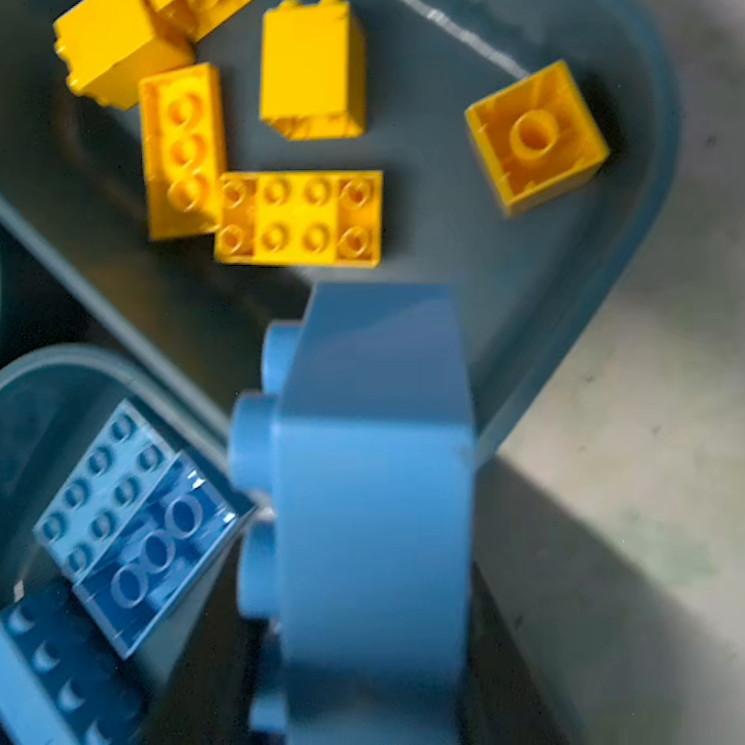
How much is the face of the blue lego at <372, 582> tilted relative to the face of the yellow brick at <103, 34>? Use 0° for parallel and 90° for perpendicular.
24 degrees
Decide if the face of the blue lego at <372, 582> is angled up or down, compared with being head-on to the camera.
down
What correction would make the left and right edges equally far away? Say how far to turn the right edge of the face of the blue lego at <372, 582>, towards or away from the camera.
turn it away from the camera by 2 degrees
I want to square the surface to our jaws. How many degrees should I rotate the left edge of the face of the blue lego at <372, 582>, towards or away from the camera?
turn it towards the camera by 5 degrees
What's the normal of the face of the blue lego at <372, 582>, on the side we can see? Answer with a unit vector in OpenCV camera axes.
[-0.02, 0.47, -0.88]
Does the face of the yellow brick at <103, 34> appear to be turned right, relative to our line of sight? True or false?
false
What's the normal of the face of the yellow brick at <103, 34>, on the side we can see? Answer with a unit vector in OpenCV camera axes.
[-0.26, 0.14, -0.96]
